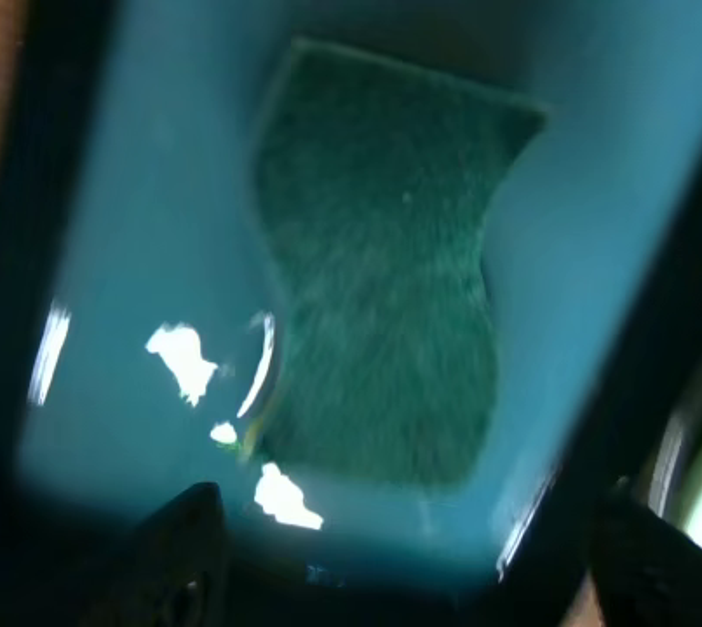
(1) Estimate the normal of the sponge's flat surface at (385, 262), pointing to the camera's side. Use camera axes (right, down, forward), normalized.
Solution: [0.07, 0.30, -0.95]
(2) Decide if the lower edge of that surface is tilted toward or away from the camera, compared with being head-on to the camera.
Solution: away
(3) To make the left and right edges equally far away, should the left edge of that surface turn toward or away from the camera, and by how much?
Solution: turn it away from the camera by 7 deg
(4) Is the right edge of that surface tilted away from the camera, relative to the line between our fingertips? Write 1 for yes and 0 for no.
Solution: 1
